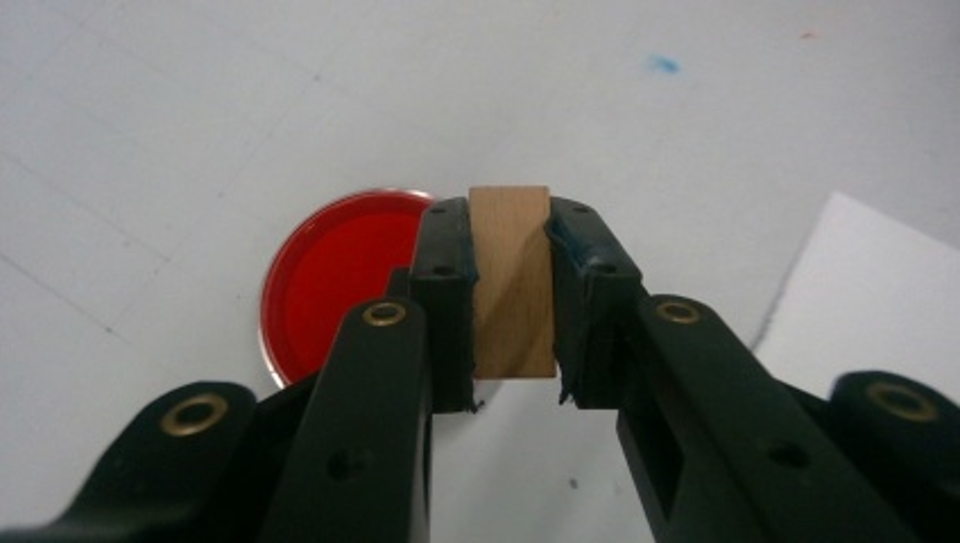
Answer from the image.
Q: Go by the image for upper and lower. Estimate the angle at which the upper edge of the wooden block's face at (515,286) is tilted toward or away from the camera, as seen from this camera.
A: 0°
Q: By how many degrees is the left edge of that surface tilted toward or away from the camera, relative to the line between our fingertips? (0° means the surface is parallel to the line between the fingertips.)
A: 2° toward the camera
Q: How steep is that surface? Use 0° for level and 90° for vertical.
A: 15°
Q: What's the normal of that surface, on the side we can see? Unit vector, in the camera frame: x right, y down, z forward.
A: [0.03, -0.04, -1.00]
